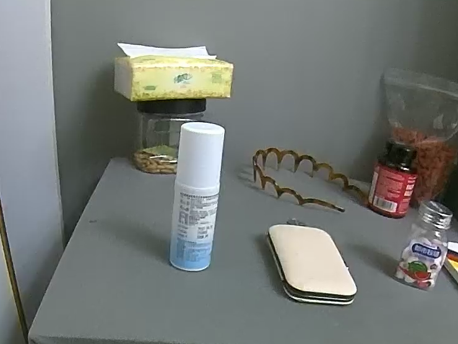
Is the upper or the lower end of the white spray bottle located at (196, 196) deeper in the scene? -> The lower end
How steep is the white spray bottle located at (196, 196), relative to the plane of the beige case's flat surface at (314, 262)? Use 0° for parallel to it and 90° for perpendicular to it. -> 90°
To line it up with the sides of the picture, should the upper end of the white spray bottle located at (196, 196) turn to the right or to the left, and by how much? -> Turn it 6° to the left
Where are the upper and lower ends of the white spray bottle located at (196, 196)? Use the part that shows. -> (203, 121) and (189, 271)
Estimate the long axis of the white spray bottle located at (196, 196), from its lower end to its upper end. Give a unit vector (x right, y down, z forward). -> x=0.13, y=-0.91, z=-0.38
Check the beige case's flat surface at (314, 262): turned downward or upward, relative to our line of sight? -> Upward
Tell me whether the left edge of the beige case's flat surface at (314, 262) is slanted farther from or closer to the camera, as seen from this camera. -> Closer to the camera
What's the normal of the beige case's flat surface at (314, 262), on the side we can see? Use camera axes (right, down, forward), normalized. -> x=0.13, y=-0.91, z=-0.39
